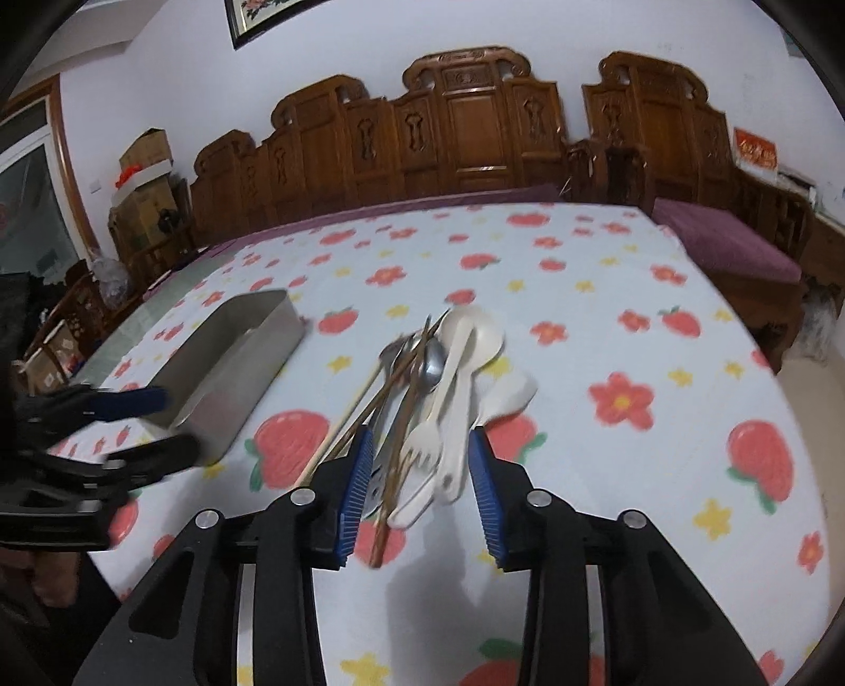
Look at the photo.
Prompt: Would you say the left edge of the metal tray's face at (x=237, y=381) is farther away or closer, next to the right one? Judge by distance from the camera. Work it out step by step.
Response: Normal (right, down, forward): [0.96, 0.01, -0.29]
Result: closer

